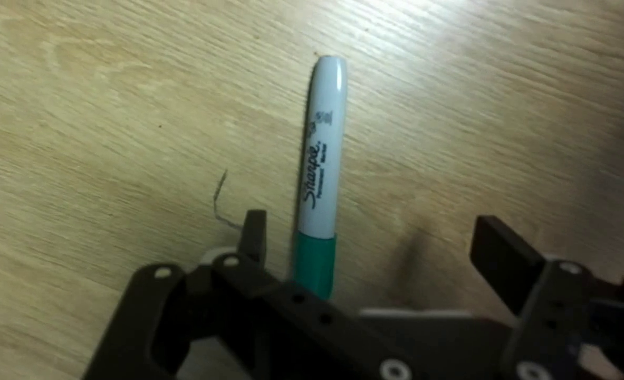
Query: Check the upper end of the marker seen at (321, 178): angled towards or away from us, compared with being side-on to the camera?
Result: Towards.
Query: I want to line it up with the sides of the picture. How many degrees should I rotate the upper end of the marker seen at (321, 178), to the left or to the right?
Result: Turn it left by 5 degrees.
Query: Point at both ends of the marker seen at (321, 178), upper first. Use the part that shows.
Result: (331, 56) and (312, 297)
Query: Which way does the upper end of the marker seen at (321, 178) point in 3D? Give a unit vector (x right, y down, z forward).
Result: x=0.07, y=-0.97, z=-0.25
